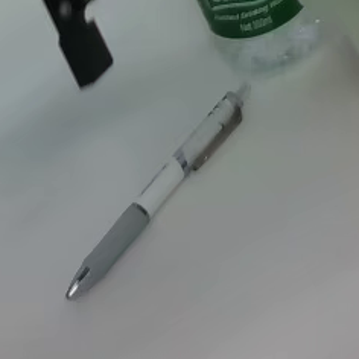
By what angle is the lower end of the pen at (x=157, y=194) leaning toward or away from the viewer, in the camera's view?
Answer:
20 deg toward the viewer
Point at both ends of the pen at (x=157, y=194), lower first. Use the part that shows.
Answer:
(x=67, y=298) and (x=244, y=93)
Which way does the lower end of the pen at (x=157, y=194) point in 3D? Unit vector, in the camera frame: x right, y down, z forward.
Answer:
(-0.61, 0.70, -0.36)
